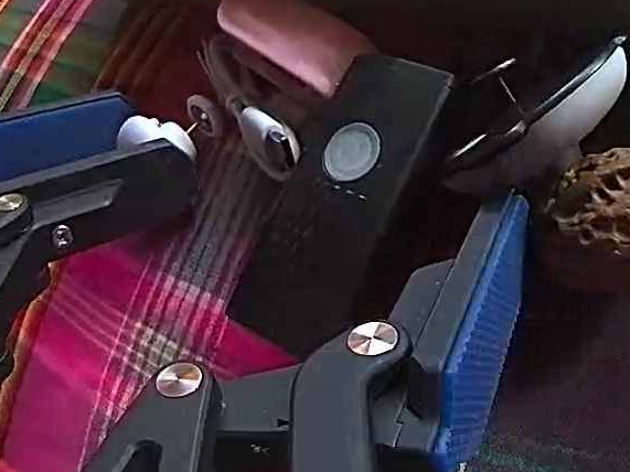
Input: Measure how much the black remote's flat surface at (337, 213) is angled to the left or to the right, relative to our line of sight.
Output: To the left by 29°
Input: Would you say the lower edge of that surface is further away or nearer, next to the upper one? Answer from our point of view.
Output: Nearer
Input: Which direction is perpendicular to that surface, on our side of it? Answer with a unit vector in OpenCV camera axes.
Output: x=-0.48, y=-0.36, z=-0.80
